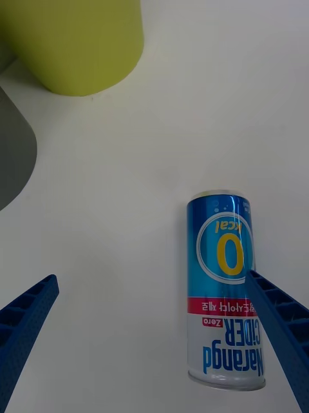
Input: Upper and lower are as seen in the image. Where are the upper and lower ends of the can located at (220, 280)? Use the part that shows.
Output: (219, 190) and (221, 388)
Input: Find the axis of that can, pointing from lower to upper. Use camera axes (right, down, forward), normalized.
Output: x=0.07, y=-0.94, z=0.33
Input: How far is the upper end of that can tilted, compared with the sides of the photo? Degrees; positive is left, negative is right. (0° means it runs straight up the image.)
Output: 1
